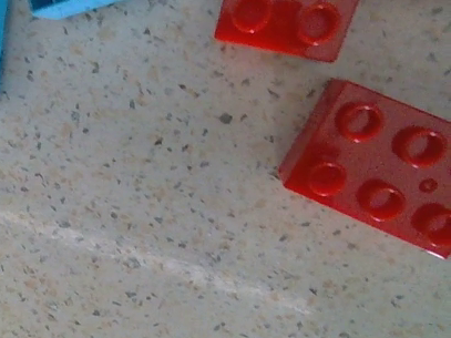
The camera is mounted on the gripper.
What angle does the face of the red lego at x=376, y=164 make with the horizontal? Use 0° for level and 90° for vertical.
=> 4°
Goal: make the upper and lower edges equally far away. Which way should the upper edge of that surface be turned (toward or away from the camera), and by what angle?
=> turn it 10° away from the camera
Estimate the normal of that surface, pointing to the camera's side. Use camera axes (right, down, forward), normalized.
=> x=-0.01, y=0.17, z=-0.99
